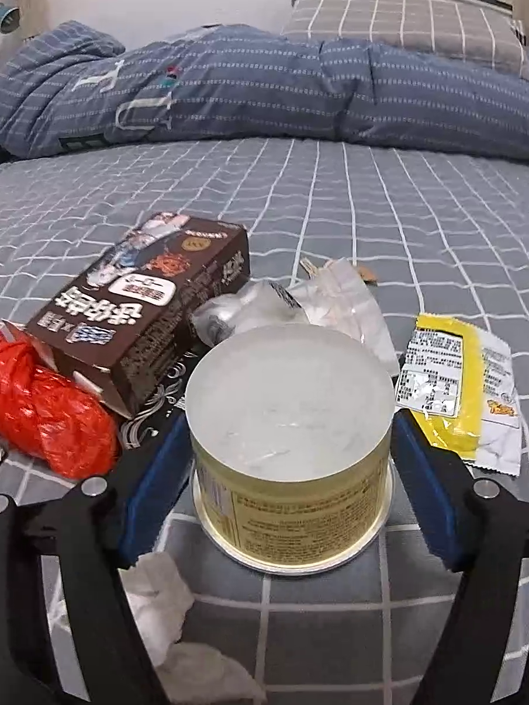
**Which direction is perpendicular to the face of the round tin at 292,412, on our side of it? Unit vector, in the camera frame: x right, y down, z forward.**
(-0.06, -0.67, -0.74)

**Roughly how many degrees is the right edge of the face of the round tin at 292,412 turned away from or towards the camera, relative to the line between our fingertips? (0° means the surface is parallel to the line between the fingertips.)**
0°

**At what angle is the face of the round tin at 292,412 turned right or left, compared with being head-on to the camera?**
0°

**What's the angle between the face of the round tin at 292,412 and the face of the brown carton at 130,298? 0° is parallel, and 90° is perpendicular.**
1°

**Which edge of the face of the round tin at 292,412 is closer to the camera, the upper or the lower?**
The lower edge

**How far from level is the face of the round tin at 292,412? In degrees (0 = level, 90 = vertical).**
2°

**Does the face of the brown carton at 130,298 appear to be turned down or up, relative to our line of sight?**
Up

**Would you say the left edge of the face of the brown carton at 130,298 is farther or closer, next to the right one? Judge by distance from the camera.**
Farther

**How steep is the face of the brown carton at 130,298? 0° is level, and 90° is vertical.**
2°

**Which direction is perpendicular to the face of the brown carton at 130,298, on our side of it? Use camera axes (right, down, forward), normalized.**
(-0.08, -0.67, -0.74)

